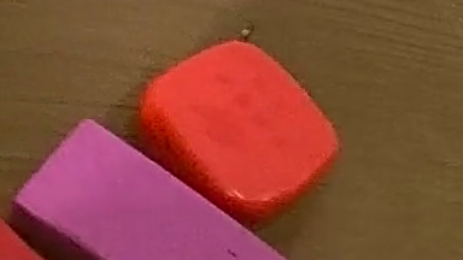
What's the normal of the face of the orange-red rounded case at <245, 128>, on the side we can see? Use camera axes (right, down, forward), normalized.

(0.36, -0.51, -0.78)

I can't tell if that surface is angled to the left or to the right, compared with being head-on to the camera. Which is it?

Right

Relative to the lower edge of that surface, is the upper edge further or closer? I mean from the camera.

Further

